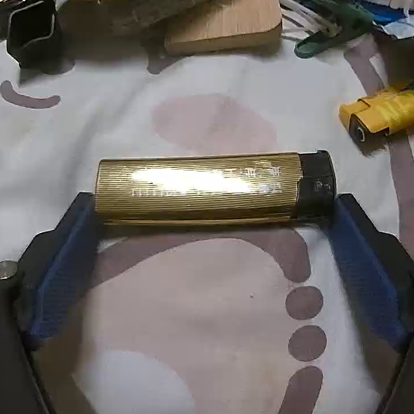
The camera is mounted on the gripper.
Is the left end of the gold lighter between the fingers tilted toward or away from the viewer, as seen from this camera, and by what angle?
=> 0 deg
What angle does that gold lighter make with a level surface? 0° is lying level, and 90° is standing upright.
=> 1 deg
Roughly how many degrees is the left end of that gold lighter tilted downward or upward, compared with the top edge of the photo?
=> downward by 1 deg
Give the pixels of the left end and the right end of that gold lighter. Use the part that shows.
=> (94, 192) and (335, 186)
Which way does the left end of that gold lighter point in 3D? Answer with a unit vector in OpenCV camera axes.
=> [-1.00, 0.02, 0.02]
